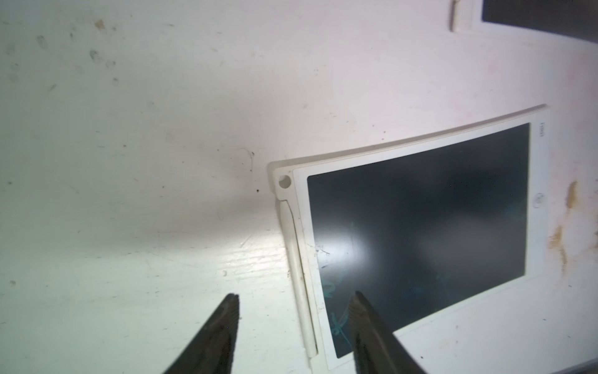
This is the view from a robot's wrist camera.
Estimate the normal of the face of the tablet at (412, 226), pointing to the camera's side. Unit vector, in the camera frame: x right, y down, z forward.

x=0.24, y=0.17, z=-0.96

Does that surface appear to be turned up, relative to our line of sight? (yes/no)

no

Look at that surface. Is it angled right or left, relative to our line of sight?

right

